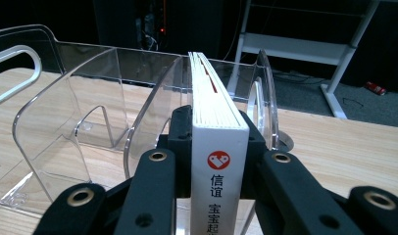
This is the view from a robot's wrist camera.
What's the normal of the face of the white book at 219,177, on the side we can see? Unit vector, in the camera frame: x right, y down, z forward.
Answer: [0.04, 0.35, -0.94]
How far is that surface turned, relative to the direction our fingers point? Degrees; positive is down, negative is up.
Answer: 3
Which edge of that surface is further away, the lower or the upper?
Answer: Lower.
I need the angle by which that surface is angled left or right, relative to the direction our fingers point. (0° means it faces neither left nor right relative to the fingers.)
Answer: 0°.
